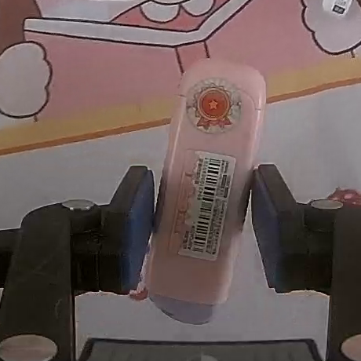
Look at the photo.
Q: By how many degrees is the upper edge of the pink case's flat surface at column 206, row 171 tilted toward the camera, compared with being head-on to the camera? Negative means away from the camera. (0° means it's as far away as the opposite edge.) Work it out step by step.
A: Normal (right, down, forward): x=-0.11, y=0.11, z=-0.99
Result: 5
